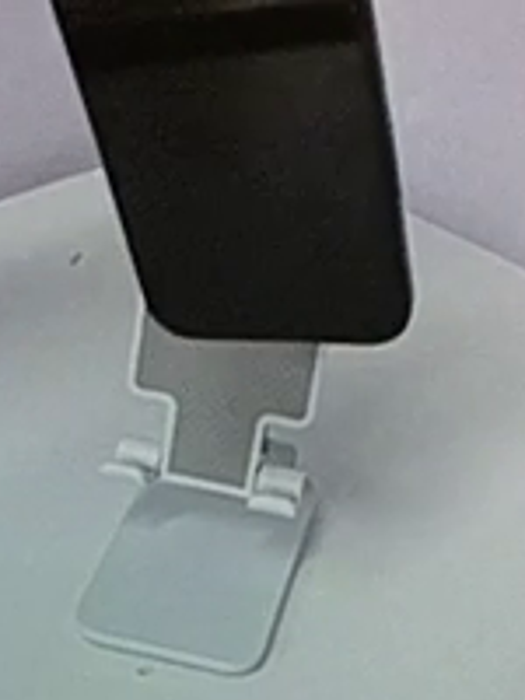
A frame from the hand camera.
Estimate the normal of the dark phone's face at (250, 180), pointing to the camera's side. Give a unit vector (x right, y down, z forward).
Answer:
[-0.20, 0.59, -0.78]
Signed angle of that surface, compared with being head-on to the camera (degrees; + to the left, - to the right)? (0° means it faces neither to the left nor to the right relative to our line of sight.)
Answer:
13
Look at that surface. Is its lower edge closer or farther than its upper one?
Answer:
farther
